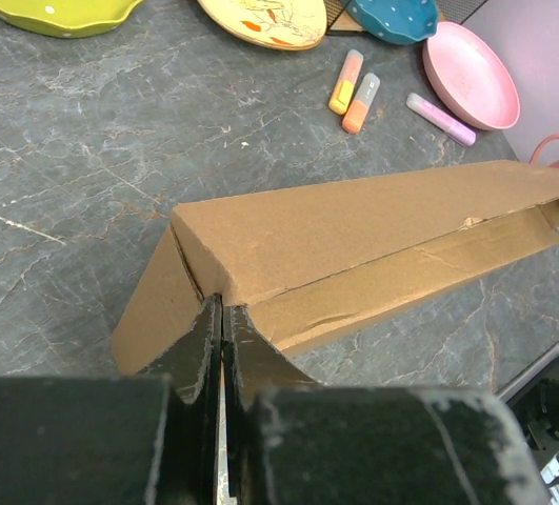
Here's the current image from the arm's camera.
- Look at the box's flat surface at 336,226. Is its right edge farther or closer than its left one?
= Farther.
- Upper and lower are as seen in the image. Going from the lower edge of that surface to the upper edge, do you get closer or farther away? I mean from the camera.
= Farther away.
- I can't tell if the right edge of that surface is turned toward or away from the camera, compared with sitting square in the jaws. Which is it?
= Away.
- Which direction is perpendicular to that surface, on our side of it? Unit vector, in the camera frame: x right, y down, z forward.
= x=0.21, y=-0.80, z=-0.56
